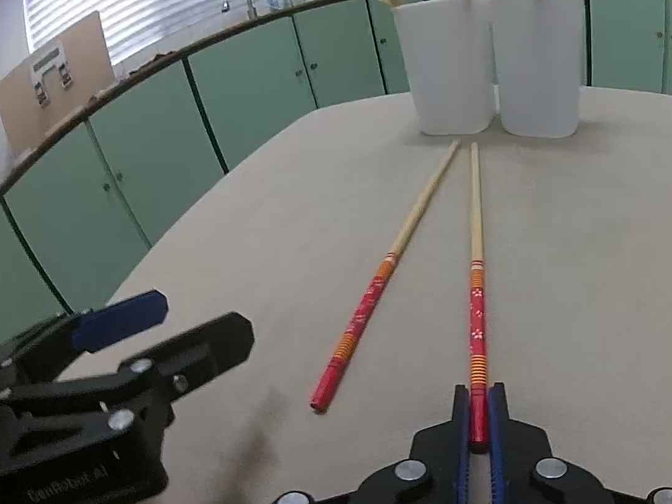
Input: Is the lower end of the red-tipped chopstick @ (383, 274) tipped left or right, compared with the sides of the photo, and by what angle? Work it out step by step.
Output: Ends: lower (316, 411); upper (459, 141)
Result: left by 28°
